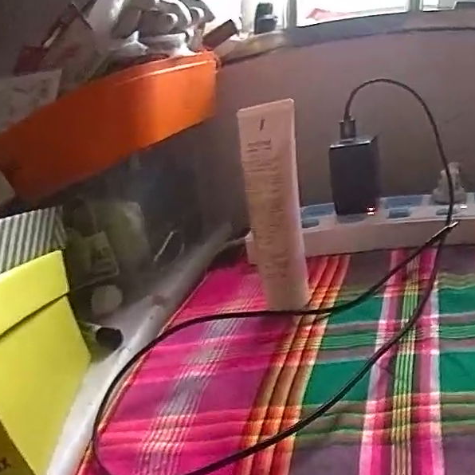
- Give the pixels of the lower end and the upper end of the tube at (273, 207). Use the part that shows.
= (290, 311) and (265, 103)
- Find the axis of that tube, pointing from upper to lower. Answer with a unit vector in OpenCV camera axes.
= [0.22, 0.95, 0.20]
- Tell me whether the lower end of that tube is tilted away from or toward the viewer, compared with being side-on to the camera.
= away
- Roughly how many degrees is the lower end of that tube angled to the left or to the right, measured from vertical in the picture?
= 7 degrees right
